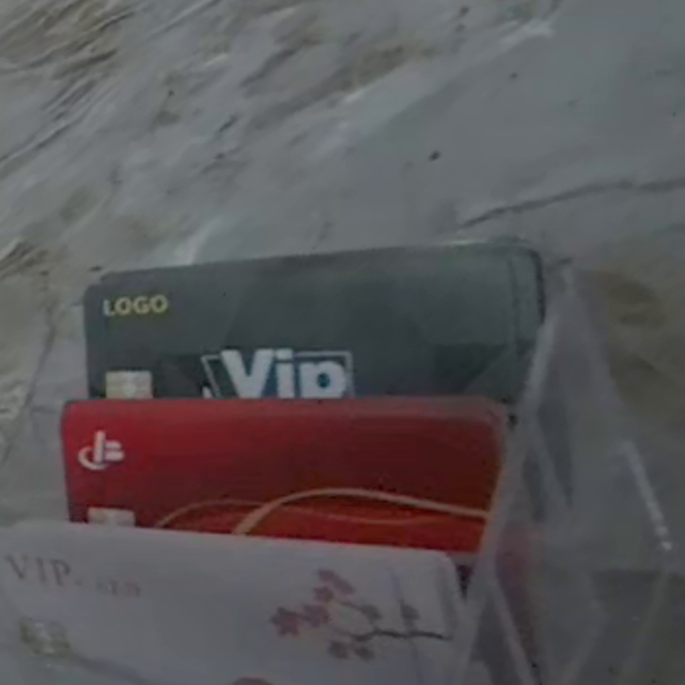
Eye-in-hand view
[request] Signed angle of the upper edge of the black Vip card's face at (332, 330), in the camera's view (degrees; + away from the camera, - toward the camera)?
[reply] 3
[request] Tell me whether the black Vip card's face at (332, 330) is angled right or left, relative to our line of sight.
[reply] Left.
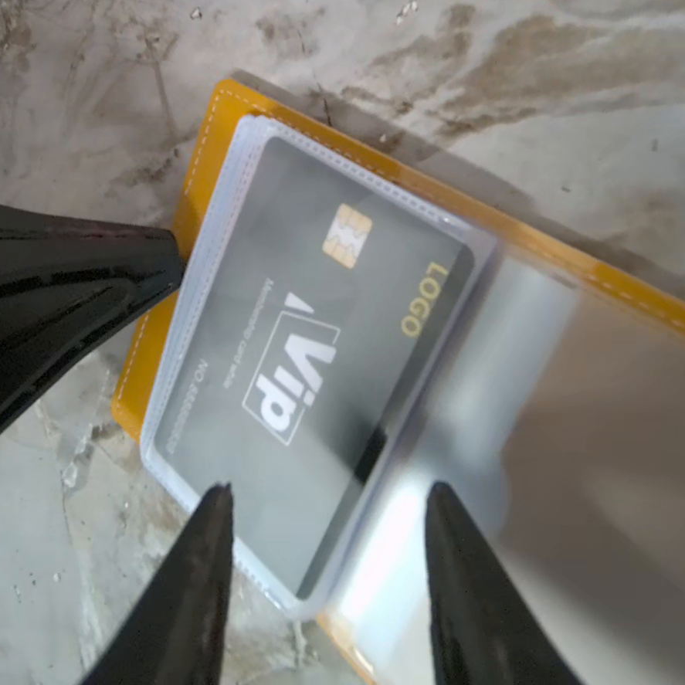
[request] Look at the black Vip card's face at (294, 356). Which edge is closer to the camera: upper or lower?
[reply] Upper.
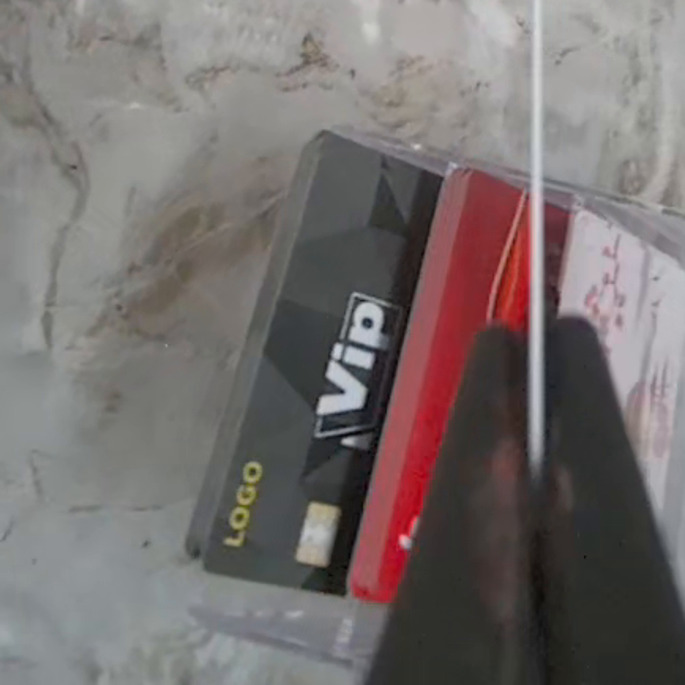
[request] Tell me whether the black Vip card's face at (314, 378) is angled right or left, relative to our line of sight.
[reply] Right.
